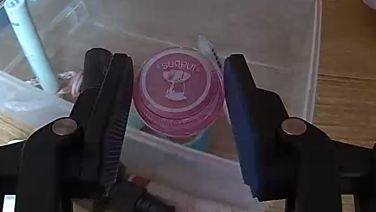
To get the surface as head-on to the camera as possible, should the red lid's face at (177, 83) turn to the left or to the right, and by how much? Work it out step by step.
Normal (right, down, forward): [-0.07, -0.32, -0.94]
Result: turn it 6° to the right

